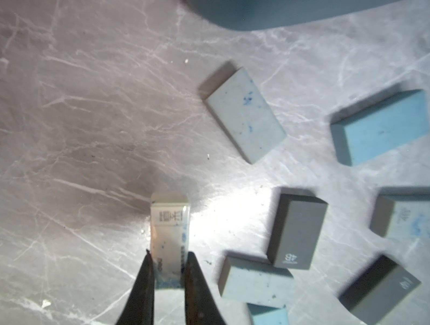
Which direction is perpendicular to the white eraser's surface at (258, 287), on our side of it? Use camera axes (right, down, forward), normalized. (0.23, 0.24, -0.94)
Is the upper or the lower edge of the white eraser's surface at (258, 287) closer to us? The upper edge.
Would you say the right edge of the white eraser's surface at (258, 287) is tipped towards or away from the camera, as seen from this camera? Away from the camera.
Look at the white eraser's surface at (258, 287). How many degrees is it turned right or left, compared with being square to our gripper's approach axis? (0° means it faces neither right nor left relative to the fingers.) 0 degrees.
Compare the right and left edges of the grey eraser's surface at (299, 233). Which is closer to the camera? The left edge.
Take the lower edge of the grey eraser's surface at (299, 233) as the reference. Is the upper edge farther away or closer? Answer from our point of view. Closer.
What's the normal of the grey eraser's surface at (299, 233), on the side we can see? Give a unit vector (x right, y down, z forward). (0.23, 0.23, -0.95)
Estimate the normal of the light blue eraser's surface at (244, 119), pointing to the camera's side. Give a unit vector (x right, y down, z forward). (0.22, 0.26, -0.94)
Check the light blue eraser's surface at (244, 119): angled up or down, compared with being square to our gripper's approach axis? Up.
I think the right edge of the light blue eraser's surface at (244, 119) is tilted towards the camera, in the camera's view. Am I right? No.
